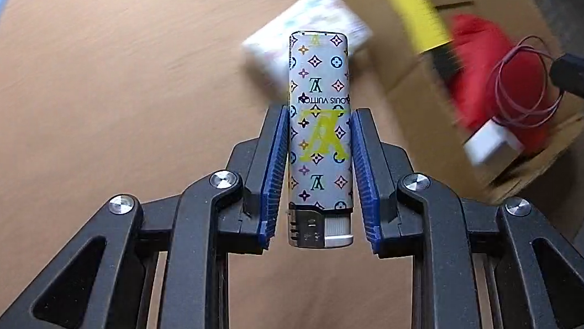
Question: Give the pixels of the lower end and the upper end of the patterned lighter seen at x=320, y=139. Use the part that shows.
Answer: x=321, y=248 and x=319, y=30

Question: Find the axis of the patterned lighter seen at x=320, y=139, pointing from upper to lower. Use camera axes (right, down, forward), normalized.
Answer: (-0.02, 0.99, -0.10)

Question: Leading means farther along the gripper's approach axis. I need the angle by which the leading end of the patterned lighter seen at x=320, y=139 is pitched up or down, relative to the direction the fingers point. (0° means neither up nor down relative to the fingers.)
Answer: up by 45°

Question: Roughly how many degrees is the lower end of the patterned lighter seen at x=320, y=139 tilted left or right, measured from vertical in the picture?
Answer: 0°

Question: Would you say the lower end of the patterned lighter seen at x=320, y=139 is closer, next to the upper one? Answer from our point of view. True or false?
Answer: true

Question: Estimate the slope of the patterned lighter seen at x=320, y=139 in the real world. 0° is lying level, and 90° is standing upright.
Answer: 3°

